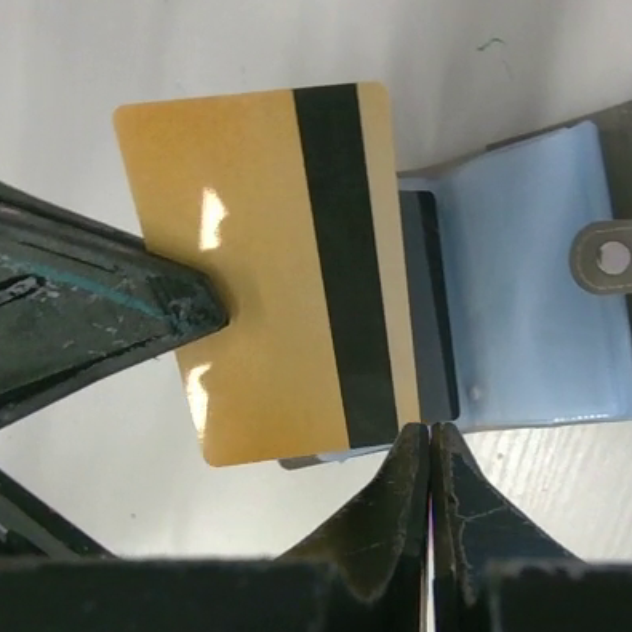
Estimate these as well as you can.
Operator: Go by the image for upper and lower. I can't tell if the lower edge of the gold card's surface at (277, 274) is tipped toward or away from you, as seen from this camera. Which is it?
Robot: Away.
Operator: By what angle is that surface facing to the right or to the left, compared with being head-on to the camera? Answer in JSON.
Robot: {"direction": "left", "degrees": 5}
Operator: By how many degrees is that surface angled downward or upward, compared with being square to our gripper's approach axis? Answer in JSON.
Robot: {"direction": "up", "degrees": 27}
